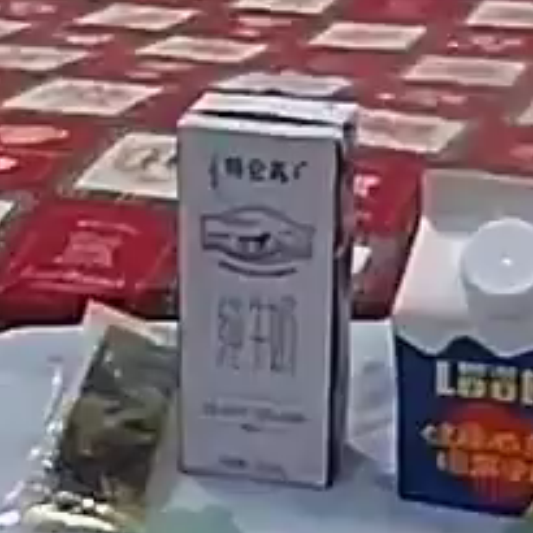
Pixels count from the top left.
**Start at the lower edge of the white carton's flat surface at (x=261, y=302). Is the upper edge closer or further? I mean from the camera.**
Closer

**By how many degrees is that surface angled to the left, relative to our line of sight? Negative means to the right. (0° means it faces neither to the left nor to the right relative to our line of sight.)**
13

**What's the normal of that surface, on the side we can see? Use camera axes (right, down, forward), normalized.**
x=-0.21, y=0.35, z=-0.91

